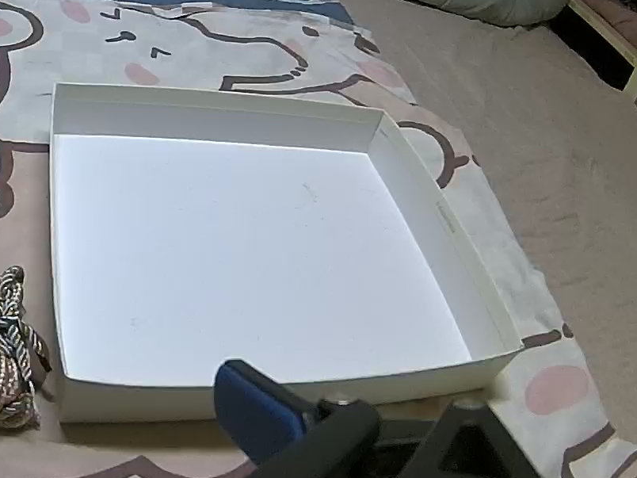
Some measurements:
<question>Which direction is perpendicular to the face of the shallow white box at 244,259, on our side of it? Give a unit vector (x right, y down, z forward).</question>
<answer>[0.37, -0.68, -0.64]</answer>
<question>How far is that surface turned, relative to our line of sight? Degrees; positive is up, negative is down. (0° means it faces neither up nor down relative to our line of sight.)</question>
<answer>43</answer>
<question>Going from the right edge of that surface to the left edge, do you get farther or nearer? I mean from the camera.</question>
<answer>nearer</answer>
